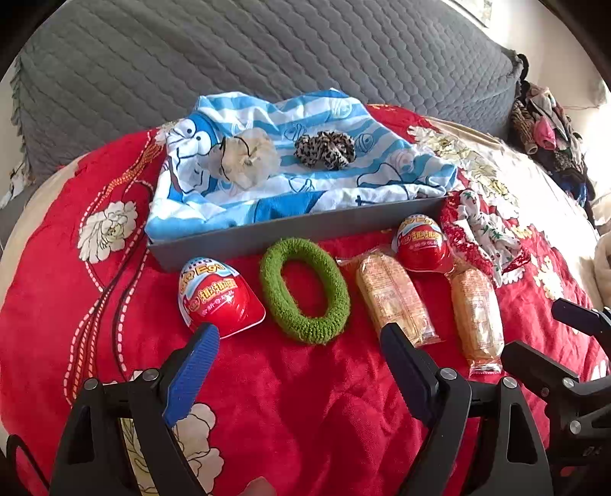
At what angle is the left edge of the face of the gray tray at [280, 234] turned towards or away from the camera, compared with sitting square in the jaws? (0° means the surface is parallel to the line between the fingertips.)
15° towards.

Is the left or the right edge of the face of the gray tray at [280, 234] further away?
Right.

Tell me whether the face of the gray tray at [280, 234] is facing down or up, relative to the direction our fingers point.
Down.

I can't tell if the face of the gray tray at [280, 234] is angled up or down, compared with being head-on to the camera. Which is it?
Down.

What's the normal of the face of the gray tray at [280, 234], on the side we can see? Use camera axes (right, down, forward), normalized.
(0.28, 0.77, -0.58)

